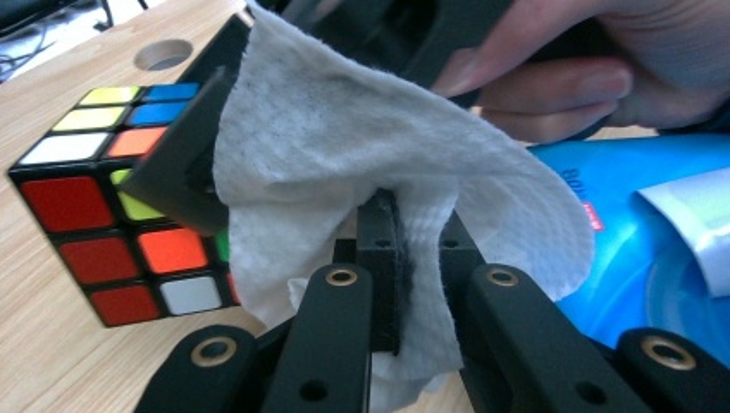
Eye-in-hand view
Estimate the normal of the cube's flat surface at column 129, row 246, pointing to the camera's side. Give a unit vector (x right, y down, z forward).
x=0.26, y=0.58, z=-0.77

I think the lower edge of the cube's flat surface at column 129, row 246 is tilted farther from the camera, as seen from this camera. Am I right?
Yes

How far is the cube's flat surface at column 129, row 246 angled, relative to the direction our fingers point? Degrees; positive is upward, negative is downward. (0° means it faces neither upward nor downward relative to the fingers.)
-19

